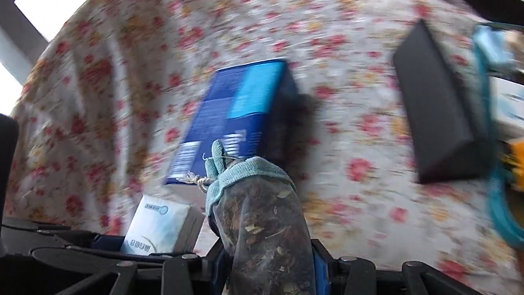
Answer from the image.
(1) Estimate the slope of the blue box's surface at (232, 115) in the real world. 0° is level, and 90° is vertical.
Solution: 1°.
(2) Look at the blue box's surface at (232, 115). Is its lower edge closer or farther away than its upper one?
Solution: Closer.
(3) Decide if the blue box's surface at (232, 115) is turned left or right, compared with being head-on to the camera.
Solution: Left.
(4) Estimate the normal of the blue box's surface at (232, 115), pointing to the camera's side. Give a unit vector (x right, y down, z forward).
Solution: x=-0.39, y=-0.55, z=-0.74
